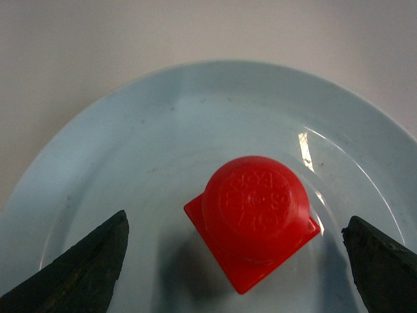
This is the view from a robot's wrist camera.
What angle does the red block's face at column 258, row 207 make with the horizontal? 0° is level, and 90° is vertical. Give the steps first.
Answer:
Normal (right, down, forward): [-0.04, -0.40, -0.92]
Up: [-0.06, -0.48, -0.87]
Result: 6°.
